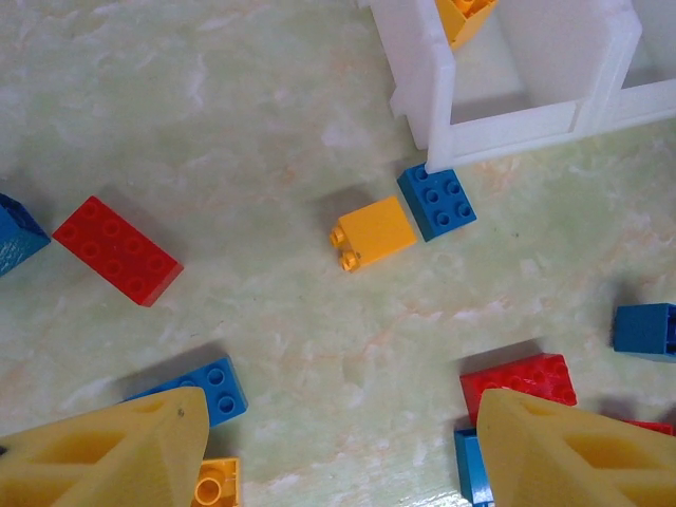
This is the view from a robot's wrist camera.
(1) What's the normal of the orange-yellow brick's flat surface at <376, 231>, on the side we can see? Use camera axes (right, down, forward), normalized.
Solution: (0.11, -0.22, -0.97)
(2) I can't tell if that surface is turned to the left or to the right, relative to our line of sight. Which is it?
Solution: to the right
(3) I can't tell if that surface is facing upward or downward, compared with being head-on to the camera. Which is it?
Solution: upward
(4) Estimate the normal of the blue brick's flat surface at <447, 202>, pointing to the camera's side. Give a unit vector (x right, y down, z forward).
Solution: (0.14, -0.17, -0.97)
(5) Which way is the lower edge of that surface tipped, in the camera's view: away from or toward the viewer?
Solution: toward the viewer
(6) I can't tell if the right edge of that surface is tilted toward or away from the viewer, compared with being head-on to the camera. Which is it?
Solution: away from the viewer
